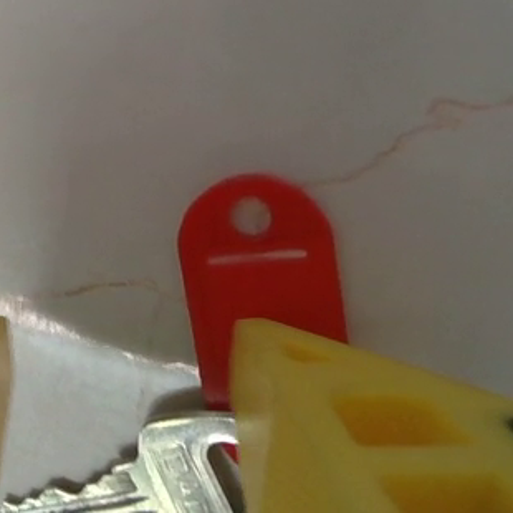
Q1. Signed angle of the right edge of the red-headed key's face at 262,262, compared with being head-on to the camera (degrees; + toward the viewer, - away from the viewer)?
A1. 4

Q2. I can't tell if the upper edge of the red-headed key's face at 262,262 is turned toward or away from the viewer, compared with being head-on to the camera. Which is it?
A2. Toward

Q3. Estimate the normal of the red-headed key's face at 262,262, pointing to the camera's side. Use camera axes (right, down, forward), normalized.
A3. x=-0.08, y=0.28, z=-0.96

